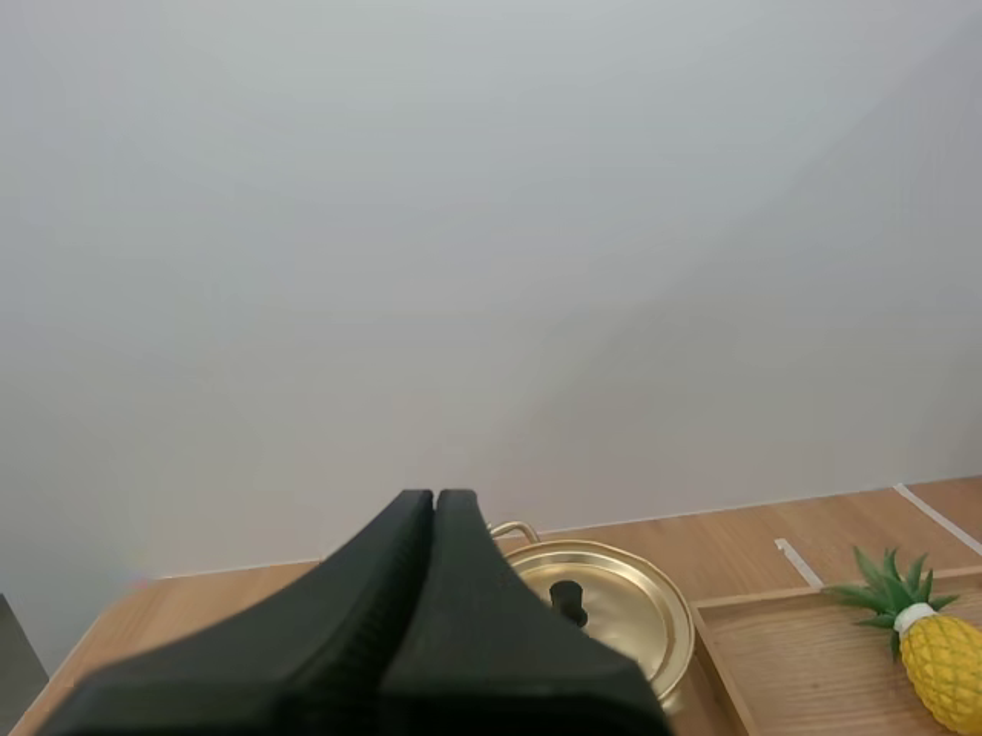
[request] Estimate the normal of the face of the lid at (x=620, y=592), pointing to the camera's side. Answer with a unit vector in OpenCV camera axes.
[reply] (-0.07, -0.94, -0.34)
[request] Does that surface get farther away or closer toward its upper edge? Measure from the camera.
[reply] Farther away.
